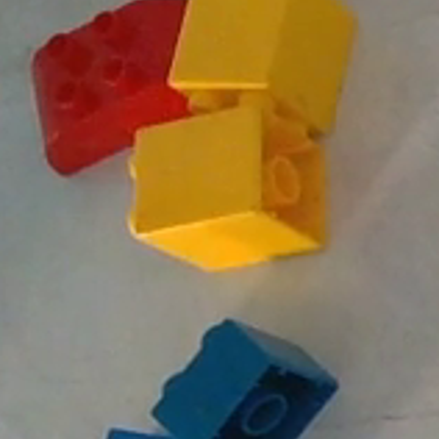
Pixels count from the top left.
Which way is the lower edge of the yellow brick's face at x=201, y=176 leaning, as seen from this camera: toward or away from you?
toward
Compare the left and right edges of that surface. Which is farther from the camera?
left
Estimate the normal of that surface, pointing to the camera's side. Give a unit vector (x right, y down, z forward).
x=-0.57, y=-0.32, z=-0.76
